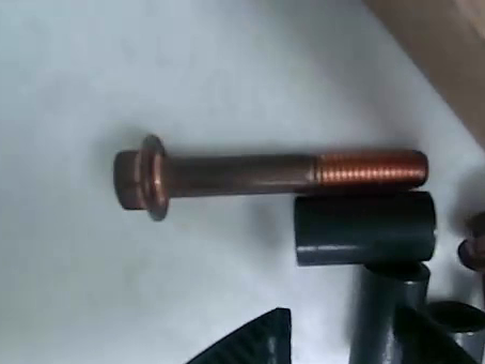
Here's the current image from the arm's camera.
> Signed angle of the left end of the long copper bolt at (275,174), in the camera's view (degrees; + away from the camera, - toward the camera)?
2
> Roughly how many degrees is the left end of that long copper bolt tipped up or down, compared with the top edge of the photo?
2° down.
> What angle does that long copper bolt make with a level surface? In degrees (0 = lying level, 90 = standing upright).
4°.
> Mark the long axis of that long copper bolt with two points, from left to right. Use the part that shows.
(113,179) and (427,169)
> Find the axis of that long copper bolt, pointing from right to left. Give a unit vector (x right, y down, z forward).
(-0.99, 0.05, 0.10)
